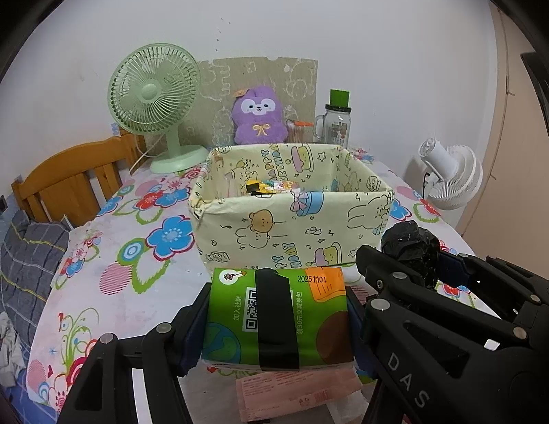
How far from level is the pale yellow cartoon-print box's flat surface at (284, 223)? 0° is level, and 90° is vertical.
89 degrees
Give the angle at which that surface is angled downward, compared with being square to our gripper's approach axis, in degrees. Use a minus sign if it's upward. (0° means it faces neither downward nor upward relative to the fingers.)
25
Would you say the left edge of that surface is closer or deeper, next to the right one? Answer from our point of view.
Closer
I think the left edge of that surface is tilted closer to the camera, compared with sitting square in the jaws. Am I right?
Yes
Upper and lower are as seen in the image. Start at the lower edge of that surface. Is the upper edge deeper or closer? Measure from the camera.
Closer
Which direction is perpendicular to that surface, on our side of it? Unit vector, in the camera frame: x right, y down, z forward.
[0.15, 0.57, -0.81]
